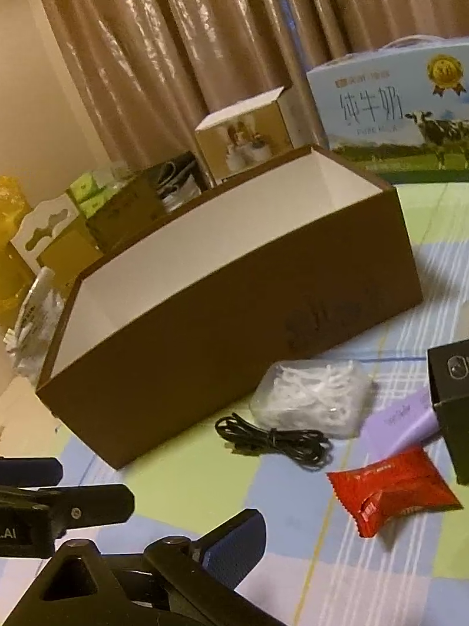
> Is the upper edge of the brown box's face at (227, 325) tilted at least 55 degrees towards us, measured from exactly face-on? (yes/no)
no
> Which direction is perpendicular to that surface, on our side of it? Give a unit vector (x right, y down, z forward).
[0.14, 0.48, -0.87]
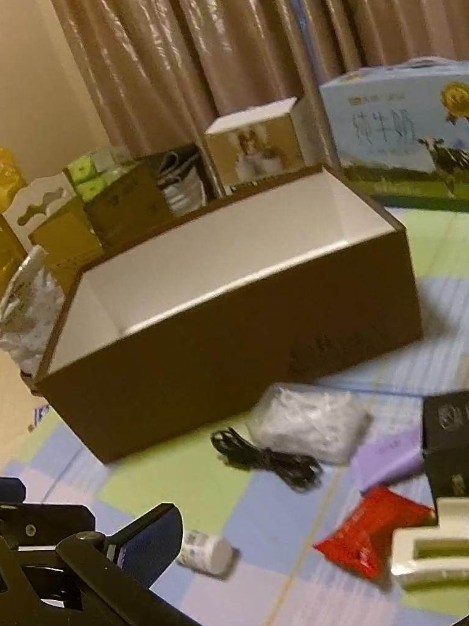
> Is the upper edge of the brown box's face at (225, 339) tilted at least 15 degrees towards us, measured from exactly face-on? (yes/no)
yes
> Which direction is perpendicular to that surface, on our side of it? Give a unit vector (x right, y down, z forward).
[0.11, 0.50, -0.86]
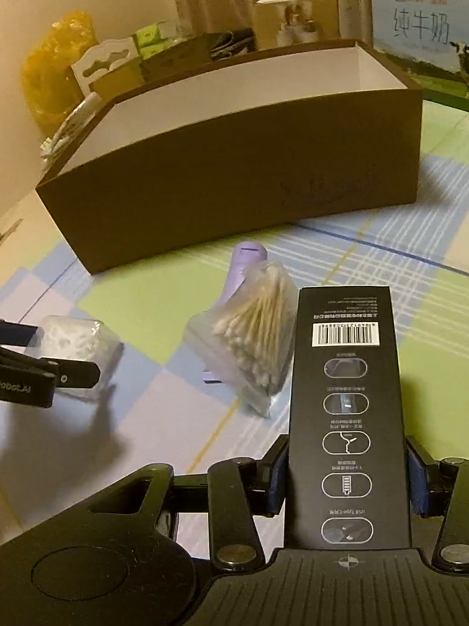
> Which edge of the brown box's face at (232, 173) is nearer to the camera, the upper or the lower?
the upper edge
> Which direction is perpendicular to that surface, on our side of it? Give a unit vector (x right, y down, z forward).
[0.01, 0.77, -0.64]
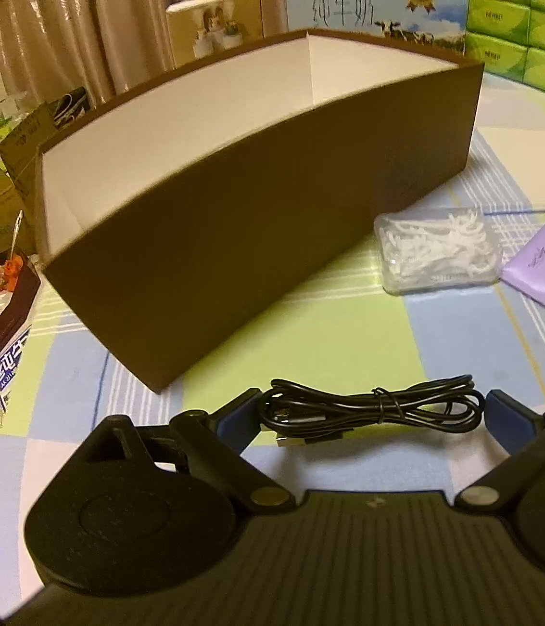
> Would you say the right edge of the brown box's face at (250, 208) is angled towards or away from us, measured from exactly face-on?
away from us
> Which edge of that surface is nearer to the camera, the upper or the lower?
the upper edge
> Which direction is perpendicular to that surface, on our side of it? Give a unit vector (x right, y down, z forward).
[0.59, 0.56, -0.57]
